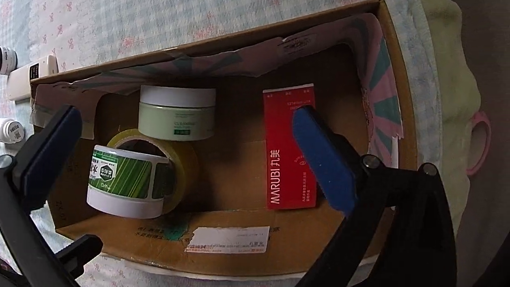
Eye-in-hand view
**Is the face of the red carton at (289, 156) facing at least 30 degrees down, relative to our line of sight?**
nope

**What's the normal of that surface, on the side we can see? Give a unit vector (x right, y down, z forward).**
(-0.17, 0.22, -0.96)

